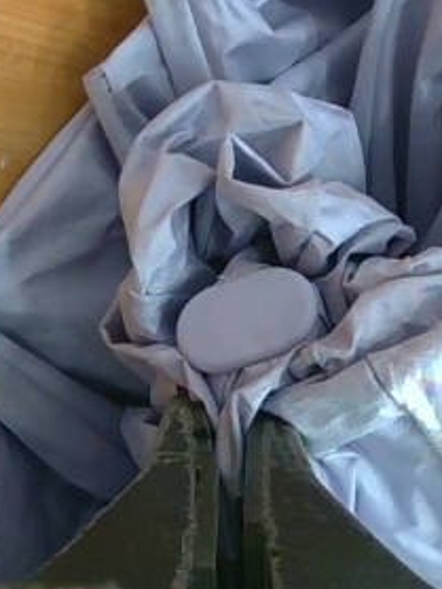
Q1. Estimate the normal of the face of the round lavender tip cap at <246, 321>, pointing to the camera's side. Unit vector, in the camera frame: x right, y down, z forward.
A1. [-0.23, -0.55, -0.80]

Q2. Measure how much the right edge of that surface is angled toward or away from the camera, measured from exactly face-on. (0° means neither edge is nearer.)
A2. 14 degrees toward.

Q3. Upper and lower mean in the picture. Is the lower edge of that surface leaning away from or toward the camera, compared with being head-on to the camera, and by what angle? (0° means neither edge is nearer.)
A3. 32 degrees toward.

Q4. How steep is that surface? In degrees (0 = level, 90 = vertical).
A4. 79 degrees.

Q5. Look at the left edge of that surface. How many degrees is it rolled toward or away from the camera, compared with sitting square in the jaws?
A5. 13 degrees away.

